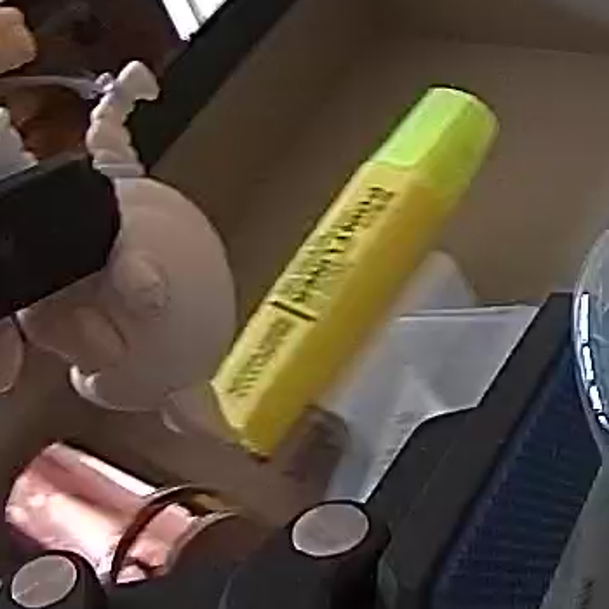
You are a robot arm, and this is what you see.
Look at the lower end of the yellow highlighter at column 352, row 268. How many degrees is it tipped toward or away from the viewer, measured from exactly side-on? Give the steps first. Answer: Ends: lower column 236, row 442; upper column 477, row 98
Axis, upper to lower (right, down, forward): (-0.58, 0.78, -0.22)
Result: Toward by 17 deg
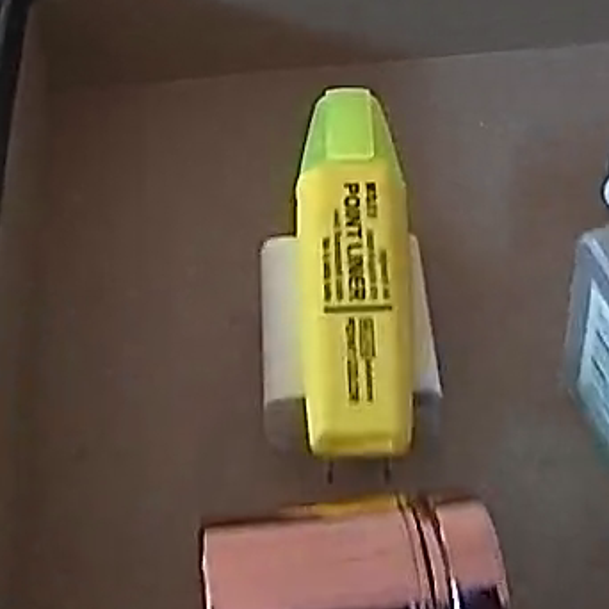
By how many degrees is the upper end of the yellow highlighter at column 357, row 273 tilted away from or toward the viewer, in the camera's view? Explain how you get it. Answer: Ends: upper column 346, row 87; lower column 367, row 458
Axis, lower to upper (right, down, forward): (-0.01, -0.82, 0.58)
Result: Away by 38 deg
